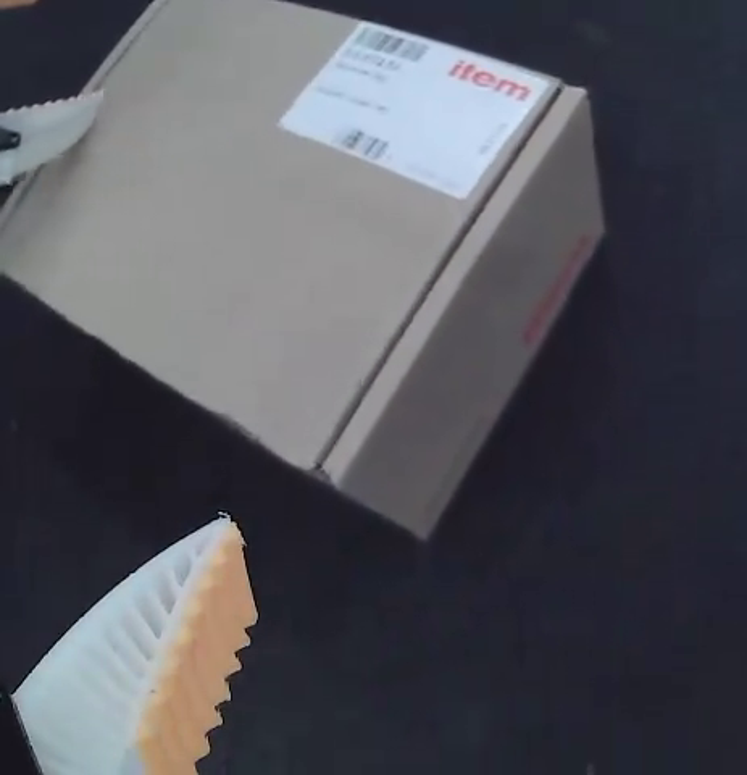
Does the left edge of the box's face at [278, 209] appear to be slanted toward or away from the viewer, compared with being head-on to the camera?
Away.
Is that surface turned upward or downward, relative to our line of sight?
Up.
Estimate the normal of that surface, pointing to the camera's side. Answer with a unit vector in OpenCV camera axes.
x=-0.30, y=-0.33, z=-0.90
